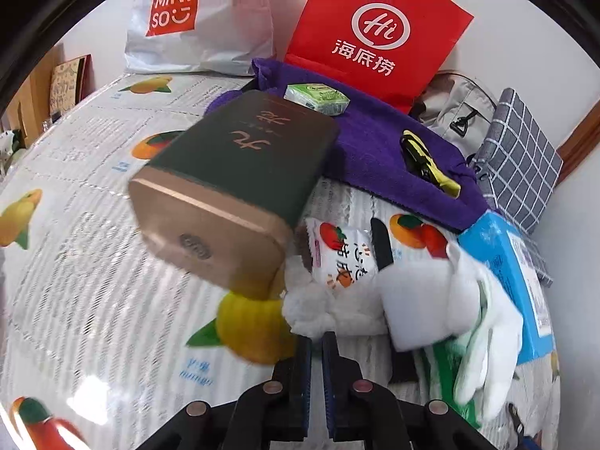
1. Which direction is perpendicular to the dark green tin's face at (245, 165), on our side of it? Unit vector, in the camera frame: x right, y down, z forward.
x=0.30, y=-0.59, z=-0.75
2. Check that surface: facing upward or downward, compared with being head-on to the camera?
up
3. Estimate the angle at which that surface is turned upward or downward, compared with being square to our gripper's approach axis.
up by 42°
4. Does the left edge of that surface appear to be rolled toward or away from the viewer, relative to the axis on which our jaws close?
toward
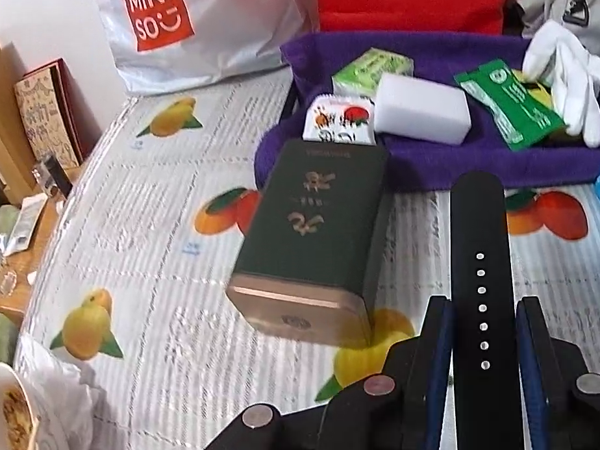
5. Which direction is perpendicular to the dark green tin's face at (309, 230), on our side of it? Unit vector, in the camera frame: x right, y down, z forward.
x=-0.22, y=-0.59, z=-0.78
